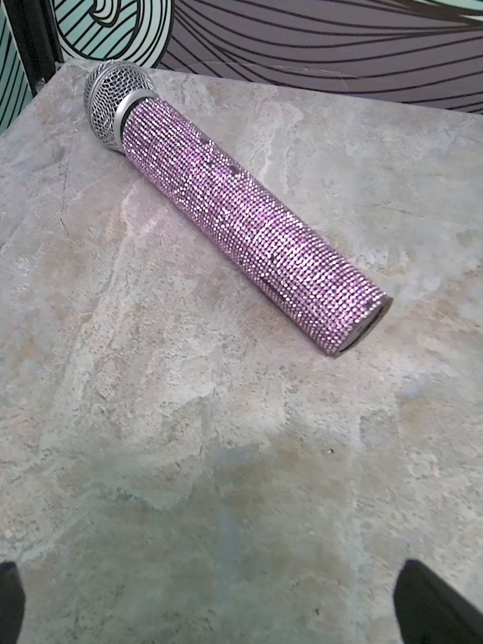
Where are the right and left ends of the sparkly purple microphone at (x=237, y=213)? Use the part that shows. (x=365, y=334) and (x=89, y=74)
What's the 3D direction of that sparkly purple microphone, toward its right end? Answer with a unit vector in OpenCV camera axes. x=0.65, y=0.66, z=-0.37
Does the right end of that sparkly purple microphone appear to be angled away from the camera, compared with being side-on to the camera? no
